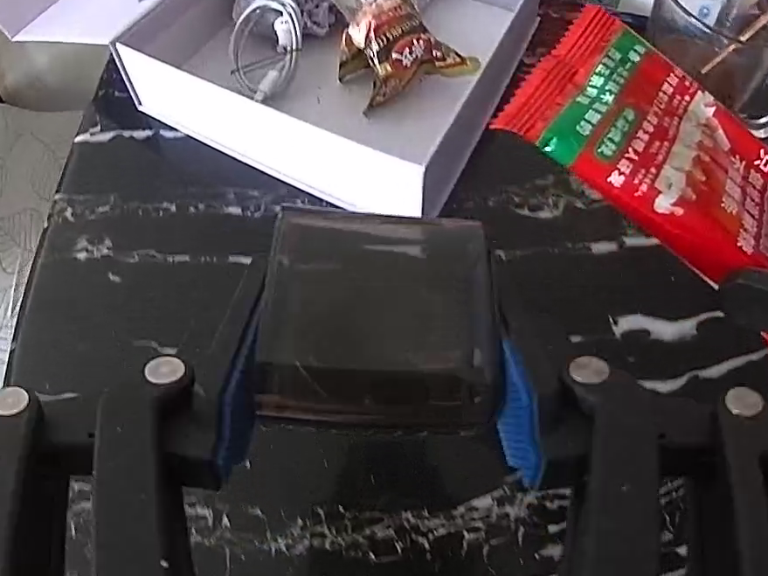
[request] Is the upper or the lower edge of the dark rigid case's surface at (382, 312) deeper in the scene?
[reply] the upper edge
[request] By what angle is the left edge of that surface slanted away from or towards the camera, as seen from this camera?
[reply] towards the camera by 6°
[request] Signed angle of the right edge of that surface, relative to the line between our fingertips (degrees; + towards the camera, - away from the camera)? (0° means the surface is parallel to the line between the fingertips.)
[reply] -5
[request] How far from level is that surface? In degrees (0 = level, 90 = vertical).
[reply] 7°
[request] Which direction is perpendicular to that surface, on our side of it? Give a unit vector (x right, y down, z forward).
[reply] [0.11, -0.45, -0.89]
